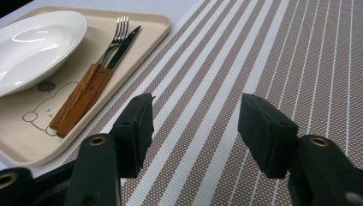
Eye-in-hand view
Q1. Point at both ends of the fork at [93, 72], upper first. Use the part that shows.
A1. [131, 20] and [51, 128]

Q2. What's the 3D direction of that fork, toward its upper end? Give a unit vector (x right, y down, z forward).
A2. x=0.19, y=-0.76, z=0.62

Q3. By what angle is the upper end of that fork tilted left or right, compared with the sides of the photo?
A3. 36° right

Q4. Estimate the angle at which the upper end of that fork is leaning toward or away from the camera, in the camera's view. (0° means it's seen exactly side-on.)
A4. 40° away from the camera

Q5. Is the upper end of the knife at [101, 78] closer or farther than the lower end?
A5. Farther

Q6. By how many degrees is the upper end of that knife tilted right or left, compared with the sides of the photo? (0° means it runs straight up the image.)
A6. 35° right

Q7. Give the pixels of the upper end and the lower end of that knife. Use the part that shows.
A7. [140, 25] and [60, 137]

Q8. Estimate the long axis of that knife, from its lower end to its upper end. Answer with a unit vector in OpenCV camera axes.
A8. x=0.24, y=-0.77, z=0.60

